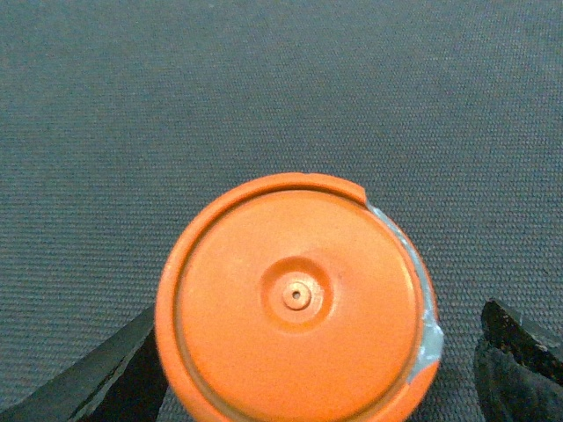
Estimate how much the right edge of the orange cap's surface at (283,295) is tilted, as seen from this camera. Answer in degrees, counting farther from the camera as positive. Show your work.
Normal (right, down, forward): (-0.01, -0.28, -0.96)
Result: 0
